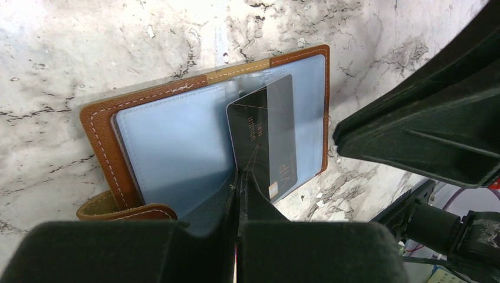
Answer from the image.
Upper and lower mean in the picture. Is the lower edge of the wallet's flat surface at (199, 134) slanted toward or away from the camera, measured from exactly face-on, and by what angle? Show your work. Normal (right, down, forward): (0.62, 0.20, -0.76)
Result: 11° away
